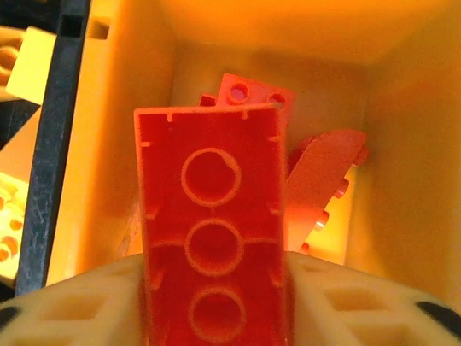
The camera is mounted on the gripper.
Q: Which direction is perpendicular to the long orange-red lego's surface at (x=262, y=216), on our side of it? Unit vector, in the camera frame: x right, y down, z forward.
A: [0.08, 0.15, -0.99]
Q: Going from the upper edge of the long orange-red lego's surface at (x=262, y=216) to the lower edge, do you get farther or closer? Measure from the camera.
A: Farther
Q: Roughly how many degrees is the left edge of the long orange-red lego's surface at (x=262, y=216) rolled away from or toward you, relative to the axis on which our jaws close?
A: Toward by 1 degree
